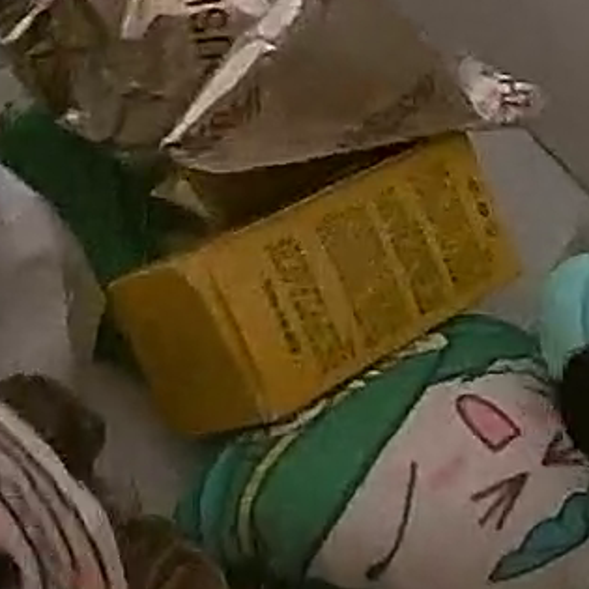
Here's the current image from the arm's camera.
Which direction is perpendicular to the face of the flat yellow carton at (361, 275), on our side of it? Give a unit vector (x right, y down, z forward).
(0.61, -0.19, -0.77)

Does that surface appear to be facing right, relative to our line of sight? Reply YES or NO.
YES

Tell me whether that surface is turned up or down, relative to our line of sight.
Up.

